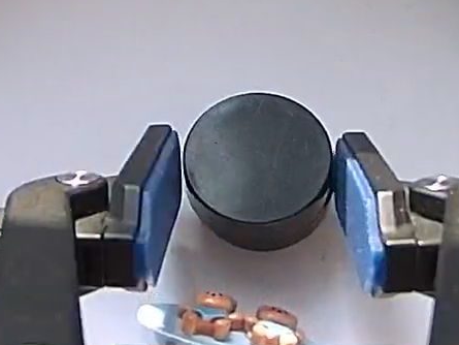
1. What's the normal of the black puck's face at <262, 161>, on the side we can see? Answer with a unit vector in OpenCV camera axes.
x=-0.06, y=-0.40, z=-0.92
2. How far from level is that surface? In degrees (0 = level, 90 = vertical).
1°
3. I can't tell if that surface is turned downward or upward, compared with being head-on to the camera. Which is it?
up
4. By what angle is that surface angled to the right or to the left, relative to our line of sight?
2° left
